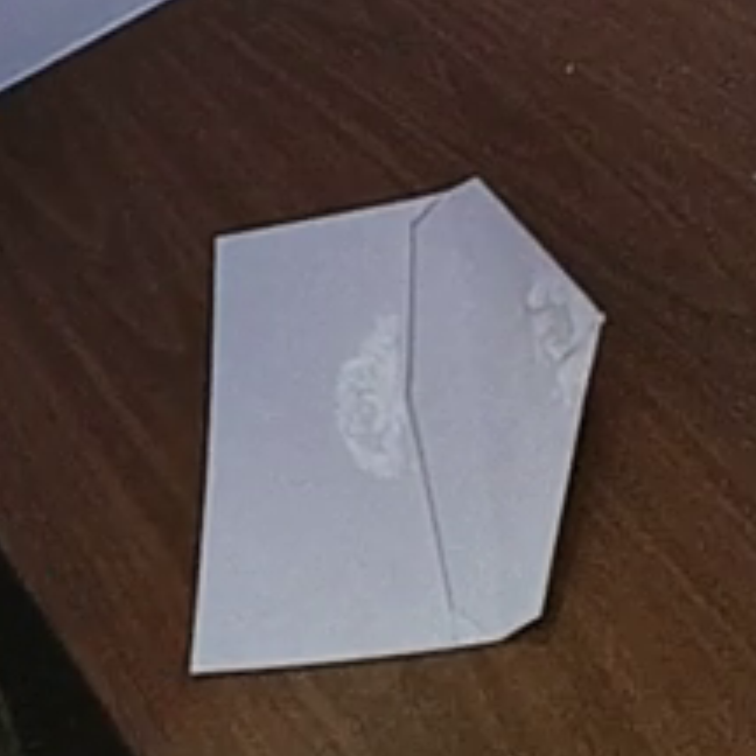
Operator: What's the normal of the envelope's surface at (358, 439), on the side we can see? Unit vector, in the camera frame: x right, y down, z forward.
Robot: (-0.15, -0.58, -0.80)
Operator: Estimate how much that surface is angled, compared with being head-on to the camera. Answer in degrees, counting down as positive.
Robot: -34
